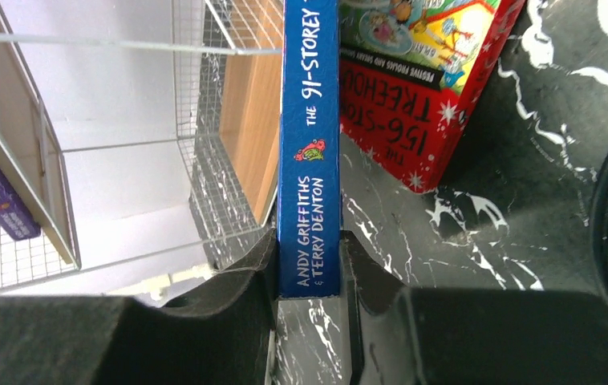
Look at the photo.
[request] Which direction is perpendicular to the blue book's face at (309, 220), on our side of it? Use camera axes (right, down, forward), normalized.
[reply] x=0.02, y=-0.04, z=-1.00
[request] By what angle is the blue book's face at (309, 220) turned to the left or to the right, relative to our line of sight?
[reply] 2° to the right
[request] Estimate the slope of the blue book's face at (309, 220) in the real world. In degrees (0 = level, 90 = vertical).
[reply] 65°
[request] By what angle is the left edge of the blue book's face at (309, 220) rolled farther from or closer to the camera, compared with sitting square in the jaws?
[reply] 4° closer to the camera
